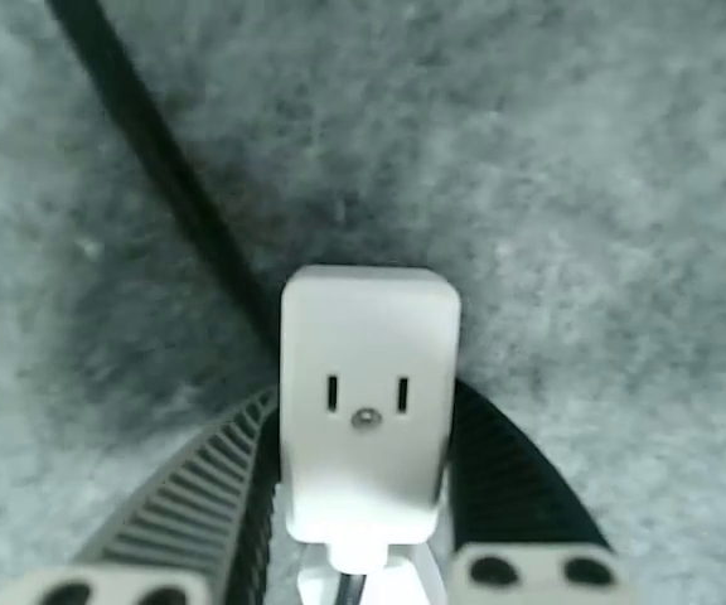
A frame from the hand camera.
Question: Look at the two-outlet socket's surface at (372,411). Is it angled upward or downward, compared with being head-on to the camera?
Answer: Down.

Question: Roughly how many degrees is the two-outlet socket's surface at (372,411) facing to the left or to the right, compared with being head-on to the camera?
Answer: Right by 1°.

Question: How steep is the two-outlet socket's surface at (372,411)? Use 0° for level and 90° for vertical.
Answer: 12°.

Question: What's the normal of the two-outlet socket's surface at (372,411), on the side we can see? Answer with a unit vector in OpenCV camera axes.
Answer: x=0.00, y=0.24, z=-0.97

